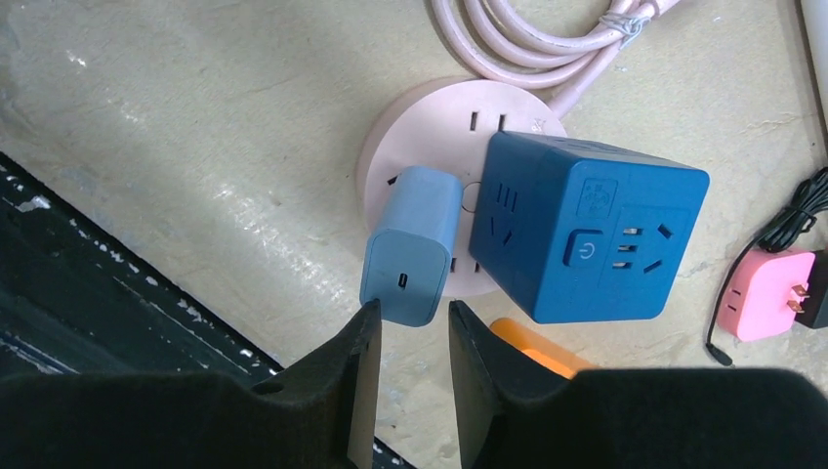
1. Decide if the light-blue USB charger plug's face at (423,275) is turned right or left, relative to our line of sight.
Left.
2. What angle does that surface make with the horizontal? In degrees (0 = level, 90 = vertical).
22 degrees.
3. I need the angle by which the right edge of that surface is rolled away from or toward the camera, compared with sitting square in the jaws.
Toward by 7 degrees.
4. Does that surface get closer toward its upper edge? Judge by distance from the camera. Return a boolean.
True
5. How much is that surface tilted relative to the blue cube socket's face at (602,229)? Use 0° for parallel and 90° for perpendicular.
22 degrees.
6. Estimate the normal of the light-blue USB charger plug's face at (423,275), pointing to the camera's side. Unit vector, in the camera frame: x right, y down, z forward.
[-0.14, 0.46, -0.88]
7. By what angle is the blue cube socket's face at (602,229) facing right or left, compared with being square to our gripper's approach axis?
Right by 15 degrees.
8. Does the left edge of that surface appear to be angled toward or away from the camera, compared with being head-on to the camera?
Toward.
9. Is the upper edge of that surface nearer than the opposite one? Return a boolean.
True
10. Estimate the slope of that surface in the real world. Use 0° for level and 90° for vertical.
0 degrees.
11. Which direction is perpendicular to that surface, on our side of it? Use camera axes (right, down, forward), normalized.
[0.23, 0.35, -0.91]
